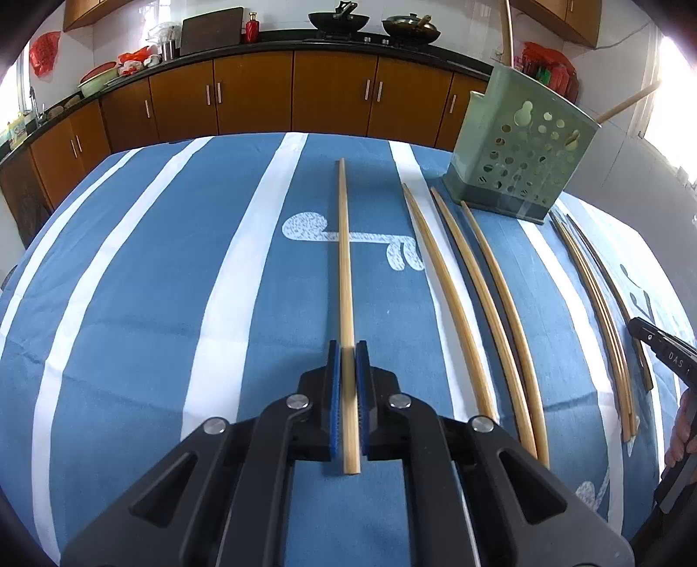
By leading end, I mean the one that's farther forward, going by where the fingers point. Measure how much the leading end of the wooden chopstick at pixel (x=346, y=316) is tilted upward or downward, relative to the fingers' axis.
35° up.
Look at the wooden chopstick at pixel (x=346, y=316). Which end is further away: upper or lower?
Upper.
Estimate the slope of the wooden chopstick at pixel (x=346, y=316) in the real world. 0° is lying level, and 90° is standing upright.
1°.
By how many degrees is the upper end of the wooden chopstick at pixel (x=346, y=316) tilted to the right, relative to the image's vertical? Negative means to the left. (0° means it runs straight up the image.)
-2
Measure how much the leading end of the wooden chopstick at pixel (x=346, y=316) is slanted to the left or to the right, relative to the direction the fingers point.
2° left.
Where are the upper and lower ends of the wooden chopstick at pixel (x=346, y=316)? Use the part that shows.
(x=341, y=158) and (x=352, y=474)
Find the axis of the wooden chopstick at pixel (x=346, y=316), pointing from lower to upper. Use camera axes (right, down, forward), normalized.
x=-0.03, y=-0.77, z=0.64
